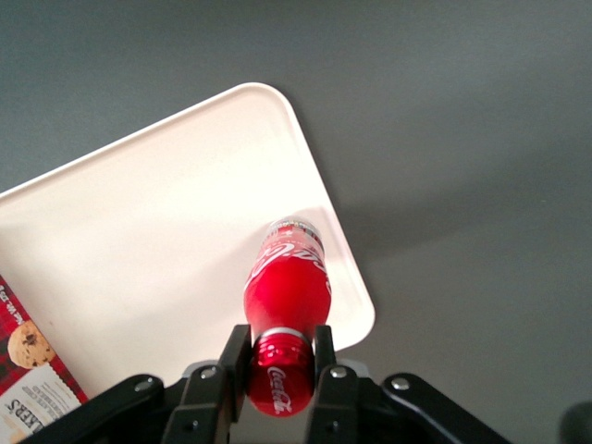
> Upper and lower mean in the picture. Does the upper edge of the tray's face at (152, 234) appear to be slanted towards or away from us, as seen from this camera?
Towards
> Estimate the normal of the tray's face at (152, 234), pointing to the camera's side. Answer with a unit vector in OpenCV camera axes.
[0.01, 0.25, -0.97]
